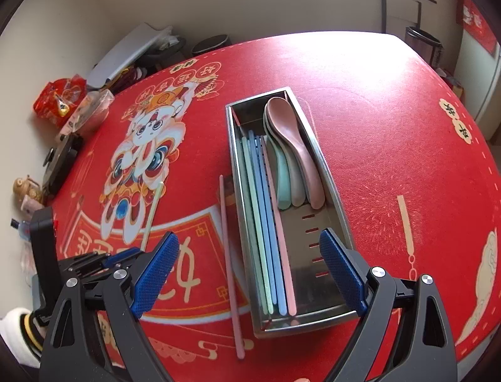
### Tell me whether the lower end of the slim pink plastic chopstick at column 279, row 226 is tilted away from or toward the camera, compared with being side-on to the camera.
Toward the camera

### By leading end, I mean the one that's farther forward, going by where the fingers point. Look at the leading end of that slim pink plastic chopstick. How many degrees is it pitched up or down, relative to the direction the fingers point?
Up by 44 deg

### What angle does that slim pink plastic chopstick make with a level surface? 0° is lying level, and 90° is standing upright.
1 deg

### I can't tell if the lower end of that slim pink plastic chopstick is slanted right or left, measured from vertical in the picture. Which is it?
Right

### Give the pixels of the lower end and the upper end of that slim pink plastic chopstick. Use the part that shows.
column 292, row 315 and column 261, row 136

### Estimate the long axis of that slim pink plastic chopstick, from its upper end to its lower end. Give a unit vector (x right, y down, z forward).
x=0.11, y=0.87, z=-0.47

